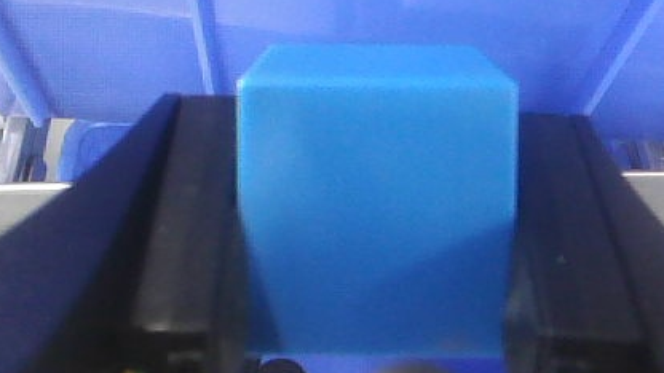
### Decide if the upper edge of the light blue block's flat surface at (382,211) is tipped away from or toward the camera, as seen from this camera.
toward

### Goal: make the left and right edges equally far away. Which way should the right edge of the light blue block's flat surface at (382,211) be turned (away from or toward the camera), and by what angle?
turn it 4 deg toward the camera

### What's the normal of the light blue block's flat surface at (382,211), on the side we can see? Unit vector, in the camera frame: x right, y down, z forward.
[0.00, 0.40, -0.92]

